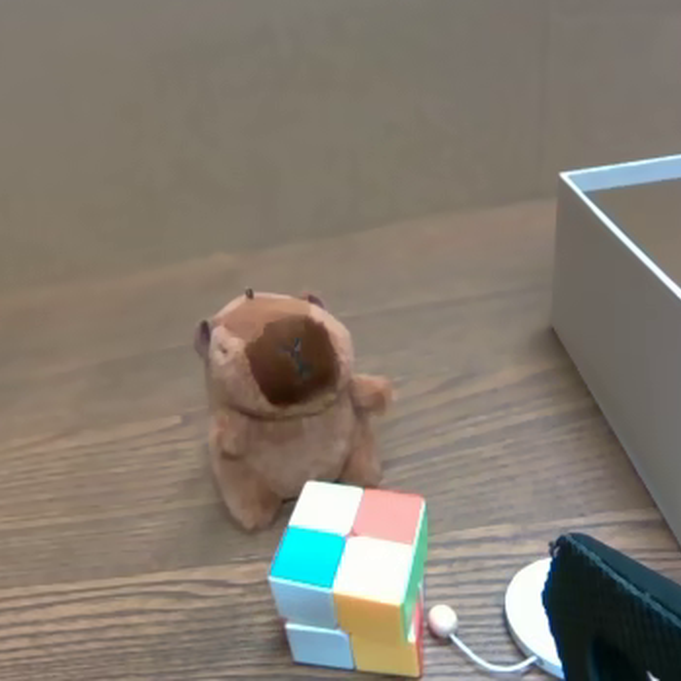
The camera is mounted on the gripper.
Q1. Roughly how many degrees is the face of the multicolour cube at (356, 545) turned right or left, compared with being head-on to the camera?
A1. Left by 6°

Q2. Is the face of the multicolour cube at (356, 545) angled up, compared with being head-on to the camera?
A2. Yes

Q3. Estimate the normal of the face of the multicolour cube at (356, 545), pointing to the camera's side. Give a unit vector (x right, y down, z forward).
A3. (-0.10, -0.84, -0.54)

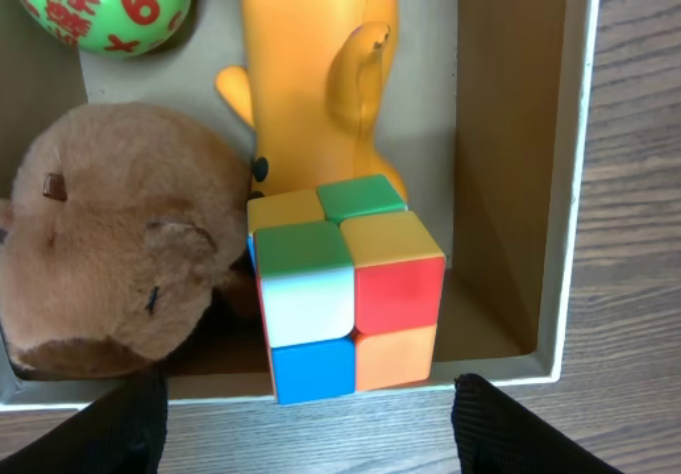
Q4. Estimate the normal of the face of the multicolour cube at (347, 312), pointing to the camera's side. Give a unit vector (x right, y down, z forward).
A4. (0.20, 0.47, -0.86)

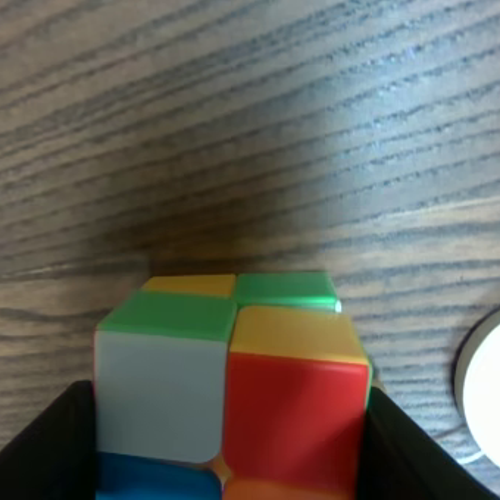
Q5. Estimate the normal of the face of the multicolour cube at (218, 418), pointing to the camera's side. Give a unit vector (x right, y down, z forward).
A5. (-0.08, 0.16, -0.98)

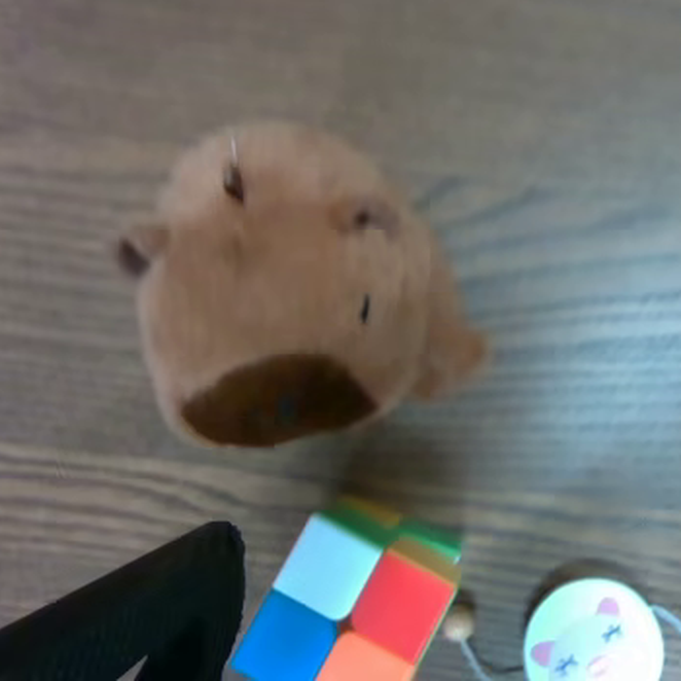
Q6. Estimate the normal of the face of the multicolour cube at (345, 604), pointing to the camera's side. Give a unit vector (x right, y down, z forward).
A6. (-0.25, -0.11, -0.96)

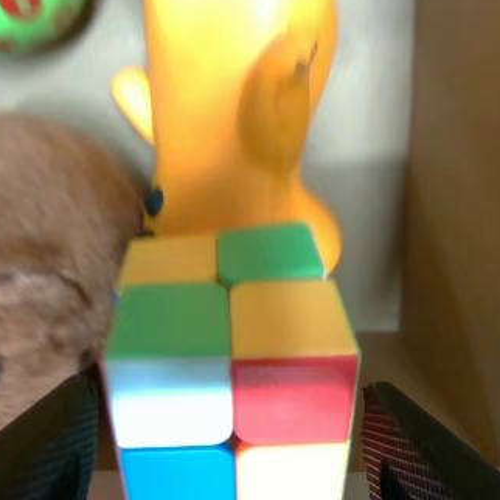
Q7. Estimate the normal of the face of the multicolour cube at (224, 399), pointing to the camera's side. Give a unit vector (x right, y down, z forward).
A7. (0.03, 0.38, -0.92)

